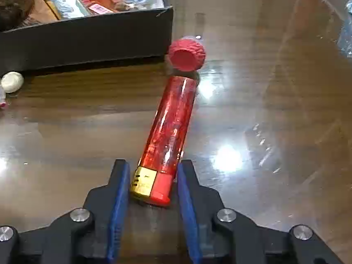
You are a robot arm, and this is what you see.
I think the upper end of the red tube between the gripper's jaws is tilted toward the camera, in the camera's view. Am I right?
No.

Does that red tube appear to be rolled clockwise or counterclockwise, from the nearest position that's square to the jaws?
Clockwise.

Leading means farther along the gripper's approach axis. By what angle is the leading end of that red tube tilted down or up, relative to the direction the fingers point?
45 degrees up.

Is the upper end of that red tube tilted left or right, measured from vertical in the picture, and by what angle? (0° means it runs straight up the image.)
18 degrees right.

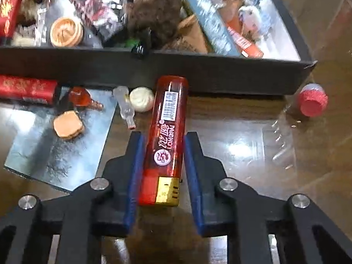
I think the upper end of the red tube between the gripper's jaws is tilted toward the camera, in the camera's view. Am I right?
No.

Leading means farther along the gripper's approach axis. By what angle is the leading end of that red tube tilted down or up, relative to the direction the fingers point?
27 degrees up.

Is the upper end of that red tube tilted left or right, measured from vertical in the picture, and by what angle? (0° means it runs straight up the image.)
7 degrees right.

